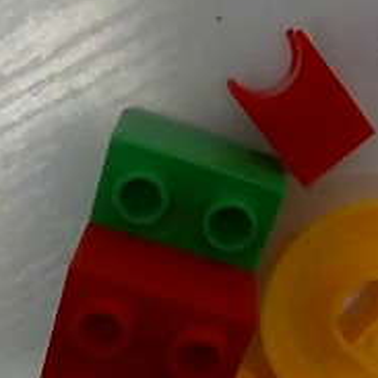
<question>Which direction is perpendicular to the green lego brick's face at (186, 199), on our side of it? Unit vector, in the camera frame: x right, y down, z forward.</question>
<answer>x=-0.08, y=0.30, z=-0.95</answer>
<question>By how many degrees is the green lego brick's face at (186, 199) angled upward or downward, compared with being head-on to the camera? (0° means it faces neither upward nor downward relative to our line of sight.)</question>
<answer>18° downward</answer>
